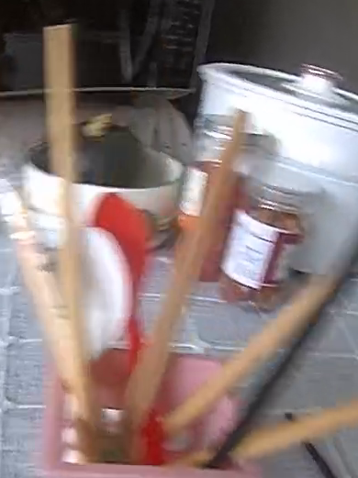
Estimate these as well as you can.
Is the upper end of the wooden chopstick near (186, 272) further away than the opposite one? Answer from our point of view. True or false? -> True.
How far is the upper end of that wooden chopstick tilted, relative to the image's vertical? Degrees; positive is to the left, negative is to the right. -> -21
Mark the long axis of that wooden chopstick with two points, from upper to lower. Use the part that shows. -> (247, 113) and (125, 433)
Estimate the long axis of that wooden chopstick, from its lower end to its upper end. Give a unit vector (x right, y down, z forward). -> x=0.35, y=-0.92, z=0.18
